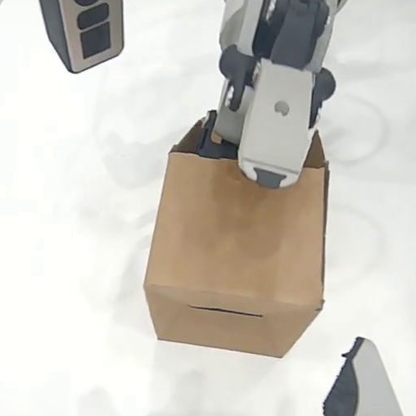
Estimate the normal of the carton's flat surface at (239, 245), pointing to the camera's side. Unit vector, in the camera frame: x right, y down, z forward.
(0.04, -0.56, -0.83)
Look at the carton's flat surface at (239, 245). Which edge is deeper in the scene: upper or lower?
Upper.
